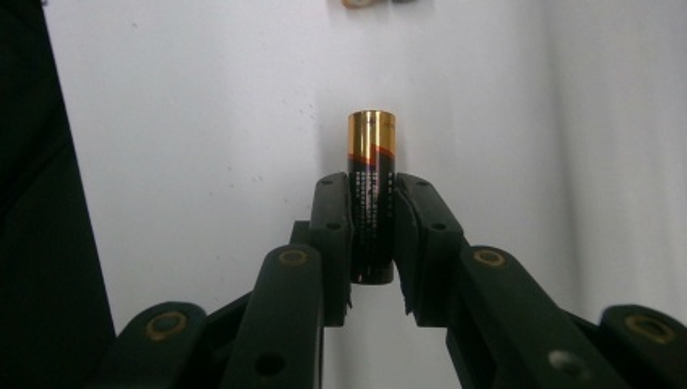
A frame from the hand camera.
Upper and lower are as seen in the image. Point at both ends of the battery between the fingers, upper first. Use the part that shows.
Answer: column 374, row 111 and column 372, row 284
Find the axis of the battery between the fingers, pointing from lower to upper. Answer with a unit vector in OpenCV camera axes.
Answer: x=0.01, y=-1.00, z=-0.04
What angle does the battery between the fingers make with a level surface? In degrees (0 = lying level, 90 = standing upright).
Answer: 2 degrees
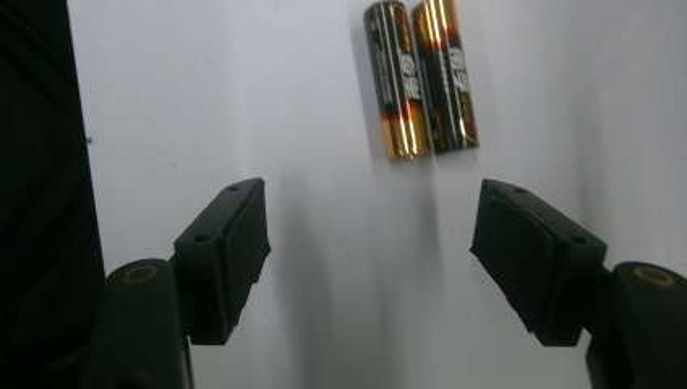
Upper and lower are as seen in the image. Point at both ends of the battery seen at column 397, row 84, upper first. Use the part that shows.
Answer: column 382, row 1 and column 410, row 158
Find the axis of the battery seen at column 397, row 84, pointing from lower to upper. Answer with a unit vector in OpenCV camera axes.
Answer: x=-0.17, y=-0.99, z=0.03
